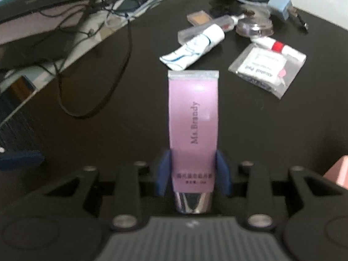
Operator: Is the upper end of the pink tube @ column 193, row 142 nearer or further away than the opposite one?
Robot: Nearer.
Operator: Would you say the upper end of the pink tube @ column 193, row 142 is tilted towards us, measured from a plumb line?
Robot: No.
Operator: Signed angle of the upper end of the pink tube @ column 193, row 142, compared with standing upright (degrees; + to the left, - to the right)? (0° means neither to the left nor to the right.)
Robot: -5
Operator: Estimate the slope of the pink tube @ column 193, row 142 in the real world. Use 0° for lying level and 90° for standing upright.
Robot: 52 deg.
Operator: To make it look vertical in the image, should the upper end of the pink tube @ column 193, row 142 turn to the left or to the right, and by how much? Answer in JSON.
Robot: {"turn": "left", "degrees": 1}
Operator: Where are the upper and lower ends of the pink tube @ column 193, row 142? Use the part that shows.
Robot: column 195, row 70 and column 191, row 213
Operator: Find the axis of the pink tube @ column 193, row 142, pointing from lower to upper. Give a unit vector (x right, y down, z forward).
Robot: x=0.00, y=-0.94, z=-0.35
